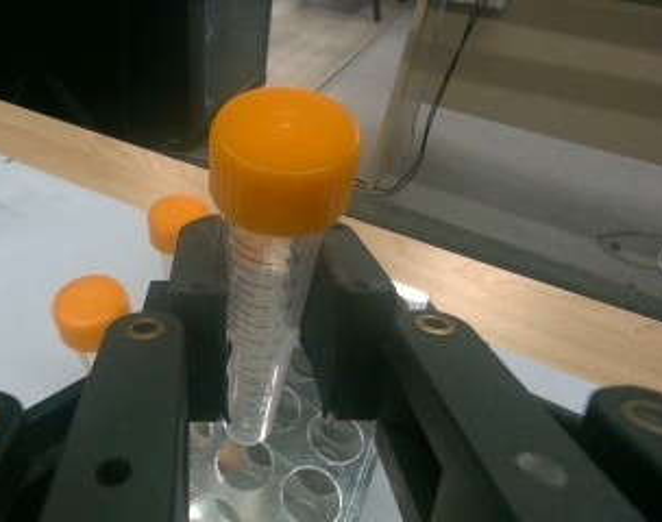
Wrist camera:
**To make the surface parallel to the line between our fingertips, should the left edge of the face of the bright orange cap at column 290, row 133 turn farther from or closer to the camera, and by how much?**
turn it 1 degree farther from the camera

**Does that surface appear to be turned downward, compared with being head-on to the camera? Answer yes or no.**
no

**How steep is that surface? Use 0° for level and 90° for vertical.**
13 degrees

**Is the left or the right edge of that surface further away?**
right

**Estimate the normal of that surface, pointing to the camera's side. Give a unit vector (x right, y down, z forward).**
x=0.19, y=-0.57, z=-0.80

